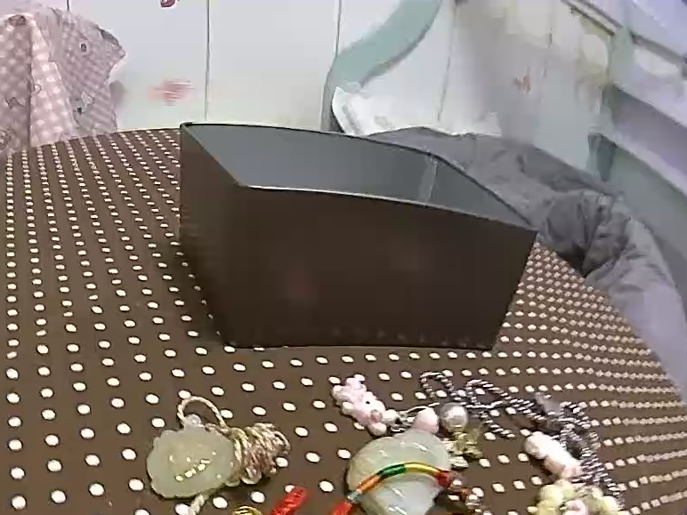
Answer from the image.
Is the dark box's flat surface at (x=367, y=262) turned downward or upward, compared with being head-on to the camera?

Down.

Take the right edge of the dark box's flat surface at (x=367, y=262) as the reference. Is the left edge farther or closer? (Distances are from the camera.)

Closer.

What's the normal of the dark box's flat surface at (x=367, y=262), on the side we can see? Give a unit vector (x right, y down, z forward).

x=0.41, y=0.47, z=-0.78

